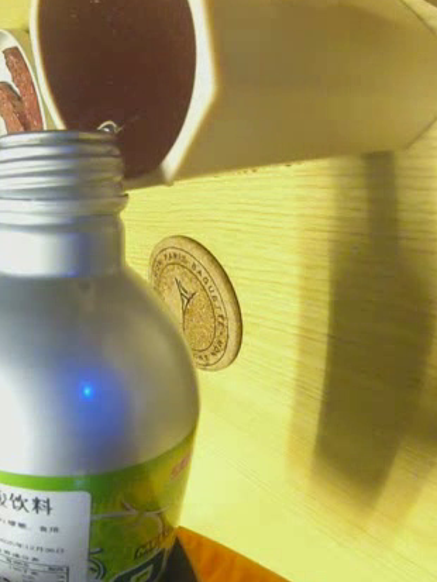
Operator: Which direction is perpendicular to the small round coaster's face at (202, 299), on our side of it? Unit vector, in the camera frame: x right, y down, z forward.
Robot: x=-0.74, y=0.25, z=-0.63
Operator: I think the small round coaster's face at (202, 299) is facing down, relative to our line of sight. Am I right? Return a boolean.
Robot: True
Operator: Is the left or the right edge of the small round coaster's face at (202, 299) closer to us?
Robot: Right
